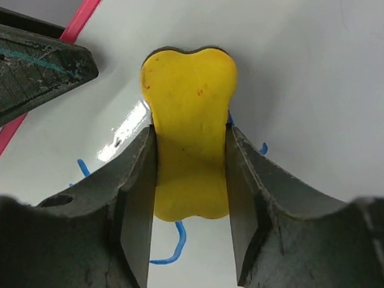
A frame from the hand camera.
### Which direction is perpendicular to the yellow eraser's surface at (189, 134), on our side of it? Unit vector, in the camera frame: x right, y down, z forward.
[0.04, 0.28, -0.96]

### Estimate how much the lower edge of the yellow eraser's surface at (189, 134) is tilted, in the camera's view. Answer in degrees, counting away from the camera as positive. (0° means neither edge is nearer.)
15

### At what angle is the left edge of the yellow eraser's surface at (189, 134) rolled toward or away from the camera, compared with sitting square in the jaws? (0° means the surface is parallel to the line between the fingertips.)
Toward the camera by 3 deg.

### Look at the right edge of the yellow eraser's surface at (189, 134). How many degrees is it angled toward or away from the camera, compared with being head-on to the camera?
Away from the camera by 2 deg.

